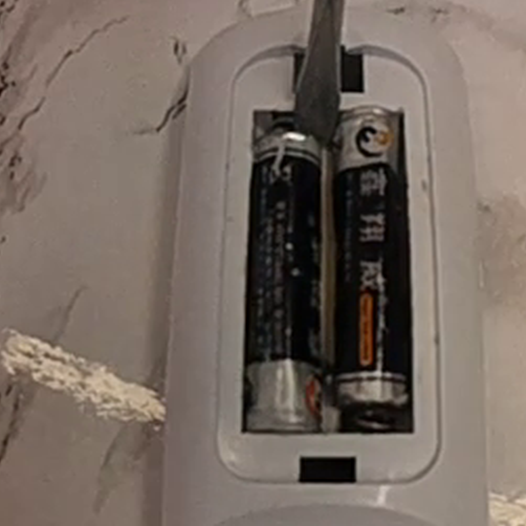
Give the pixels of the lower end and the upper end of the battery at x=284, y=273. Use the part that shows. x=281, y=432 and x=288, y=114
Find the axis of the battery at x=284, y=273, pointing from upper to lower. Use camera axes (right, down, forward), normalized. x=-0.03, y=0.95, z=-0.31
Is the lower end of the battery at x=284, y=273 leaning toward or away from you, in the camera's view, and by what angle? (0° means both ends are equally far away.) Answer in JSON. {"direction": "toward", "degrees": 18}
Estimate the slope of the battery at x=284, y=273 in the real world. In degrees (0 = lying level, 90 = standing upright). 1 deg
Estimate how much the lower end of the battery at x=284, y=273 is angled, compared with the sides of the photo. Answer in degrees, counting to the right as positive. -1
